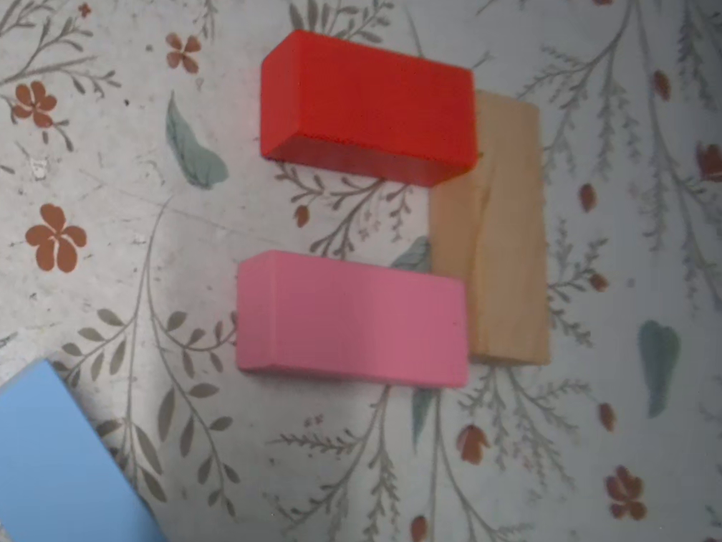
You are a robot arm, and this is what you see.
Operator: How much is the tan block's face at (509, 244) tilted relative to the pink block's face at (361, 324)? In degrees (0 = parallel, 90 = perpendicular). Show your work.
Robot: Normal (right, down, forward): (0.69, -0.19, -0.70)
Other normal: (0.70, -0.19, -0.69)
Result: 1°
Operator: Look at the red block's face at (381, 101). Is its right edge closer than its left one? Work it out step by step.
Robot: Normal (right, down, forward): (0.70, -0.17, -0.69)
Result: nope
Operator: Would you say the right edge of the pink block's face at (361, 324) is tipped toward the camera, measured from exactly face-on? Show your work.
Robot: Normal (right, down, forward): (0.70, -0.19, -0.69)
Result: nope
